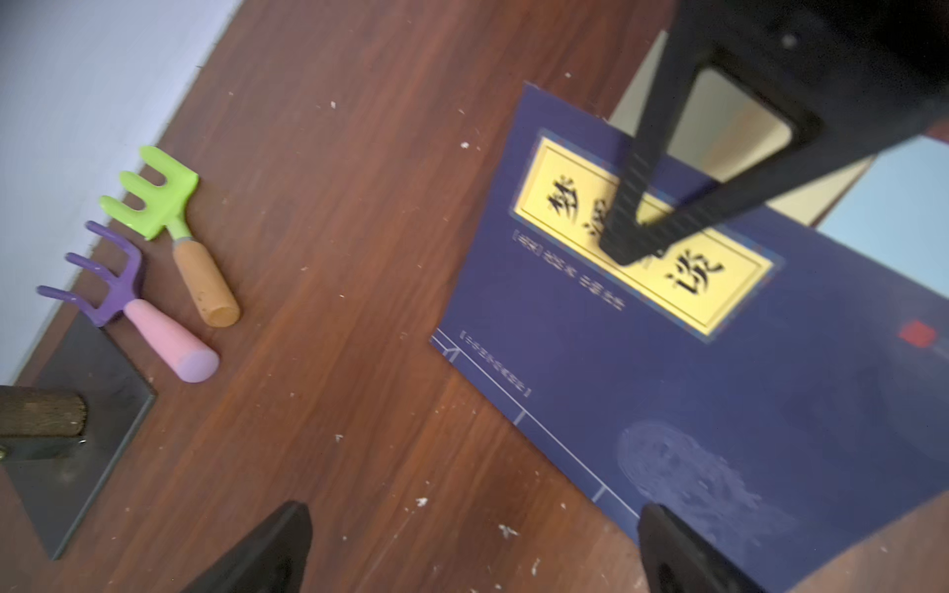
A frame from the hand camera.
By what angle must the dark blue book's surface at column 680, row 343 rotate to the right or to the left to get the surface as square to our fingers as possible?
turn it right by 40 deg

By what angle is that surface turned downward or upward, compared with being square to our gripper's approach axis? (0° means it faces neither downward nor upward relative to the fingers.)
up by 8 deg

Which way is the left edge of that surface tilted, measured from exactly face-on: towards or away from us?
away

